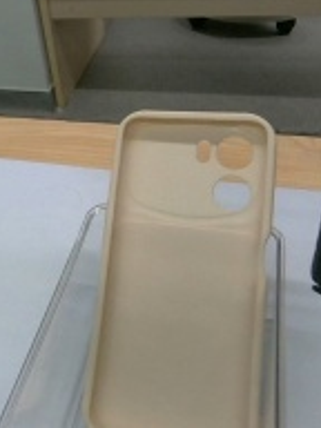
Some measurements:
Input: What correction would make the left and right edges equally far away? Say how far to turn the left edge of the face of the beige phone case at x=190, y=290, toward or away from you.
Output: turn it toward me by 2 degrees
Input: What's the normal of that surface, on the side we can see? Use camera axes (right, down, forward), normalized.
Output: [-0.09, -0.17, -0.98]
